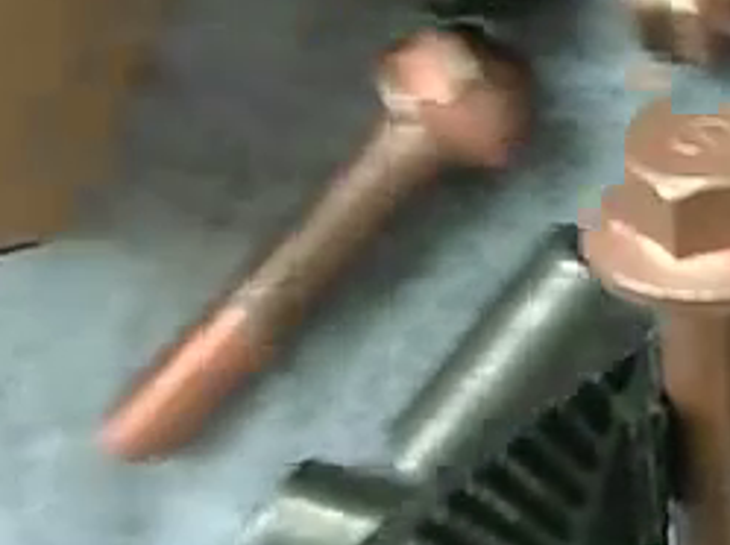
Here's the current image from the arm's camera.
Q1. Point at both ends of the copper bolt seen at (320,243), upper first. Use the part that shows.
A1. (500,48) and (121,460)

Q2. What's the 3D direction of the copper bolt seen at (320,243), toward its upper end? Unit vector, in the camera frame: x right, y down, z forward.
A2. x=0.57, y=-0.64, z=-0.51

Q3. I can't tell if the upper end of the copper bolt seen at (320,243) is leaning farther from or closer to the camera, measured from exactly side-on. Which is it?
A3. Closer

